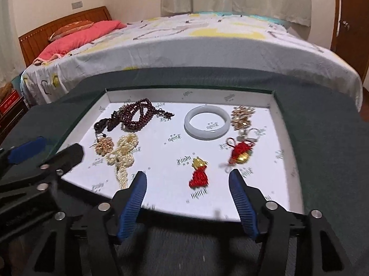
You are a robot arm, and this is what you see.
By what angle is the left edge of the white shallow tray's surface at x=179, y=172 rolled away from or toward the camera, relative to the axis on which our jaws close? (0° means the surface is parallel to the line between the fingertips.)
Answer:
away by 5°
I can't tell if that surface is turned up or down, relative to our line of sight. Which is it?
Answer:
up
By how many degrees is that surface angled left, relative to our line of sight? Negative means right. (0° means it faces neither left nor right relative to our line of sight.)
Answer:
9
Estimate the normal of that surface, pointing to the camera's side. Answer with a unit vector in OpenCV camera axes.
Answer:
x=-0.10, y=-0.69, z=-0.72
